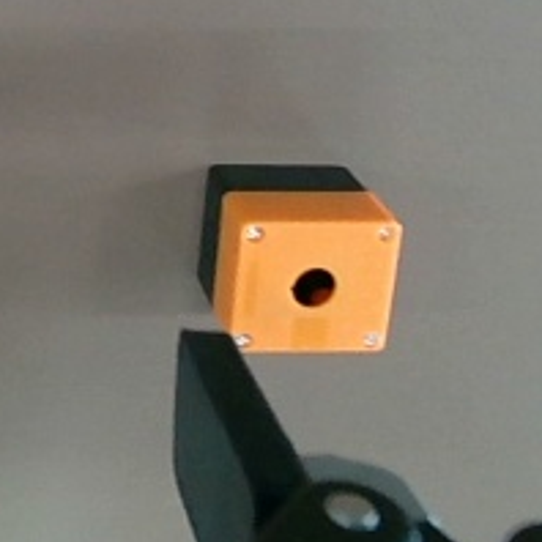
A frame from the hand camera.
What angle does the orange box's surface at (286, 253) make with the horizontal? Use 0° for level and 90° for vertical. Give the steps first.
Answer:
Normal (right, down, forward): (0.27, 0.49, -0.83)
Up: (0.28, 0.50, -0.82)
Result: 1 deg
